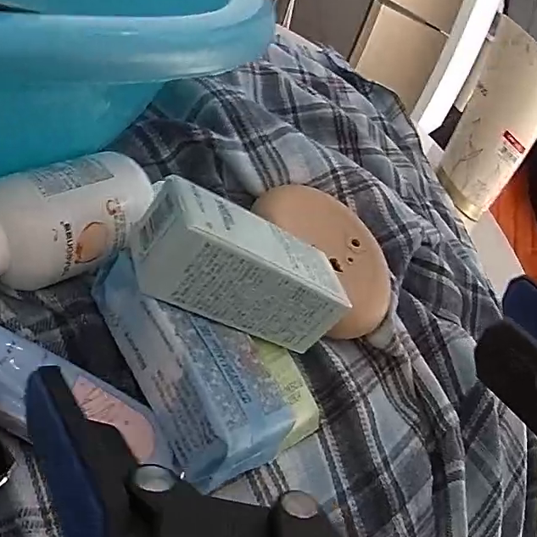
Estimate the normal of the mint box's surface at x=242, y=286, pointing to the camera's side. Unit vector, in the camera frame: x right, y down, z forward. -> (0.32, 0.66, -0.68)
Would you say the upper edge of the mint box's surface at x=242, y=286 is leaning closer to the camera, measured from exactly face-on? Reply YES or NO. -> YES
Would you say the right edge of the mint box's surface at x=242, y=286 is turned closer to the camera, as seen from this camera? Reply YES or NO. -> NO
